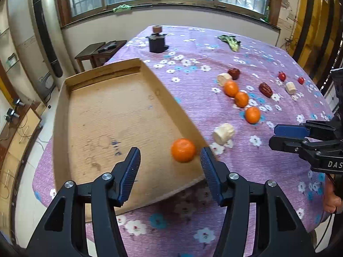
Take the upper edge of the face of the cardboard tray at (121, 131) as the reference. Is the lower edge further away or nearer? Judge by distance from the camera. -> nearer
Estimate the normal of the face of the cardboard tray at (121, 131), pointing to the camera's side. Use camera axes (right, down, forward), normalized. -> x=0.08, y=-0.59, z=-0.80
